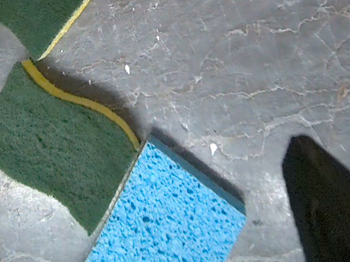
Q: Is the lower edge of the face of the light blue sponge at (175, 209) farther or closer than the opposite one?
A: farther
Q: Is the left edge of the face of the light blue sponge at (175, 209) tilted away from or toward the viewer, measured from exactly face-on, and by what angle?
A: away by 6°
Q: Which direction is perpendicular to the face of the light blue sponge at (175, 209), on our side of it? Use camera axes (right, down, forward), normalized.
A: (-0.08, 0.30, -0.95)
